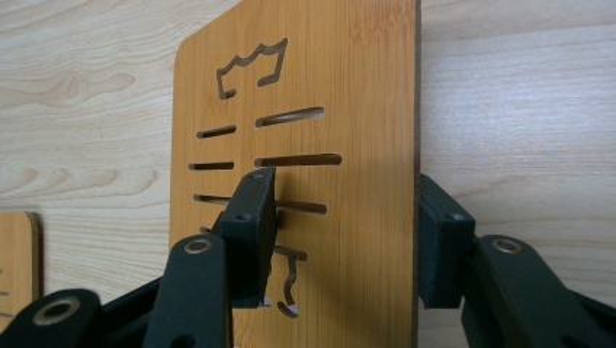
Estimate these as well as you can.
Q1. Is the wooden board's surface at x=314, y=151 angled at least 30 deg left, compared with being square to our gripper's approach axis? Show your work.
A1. Normal (right, down, forward): x=-0.62, y=-0.05, z=-0.78
Fingers: x=-0.01, y=-0.31, z=0.95
Result: Yes

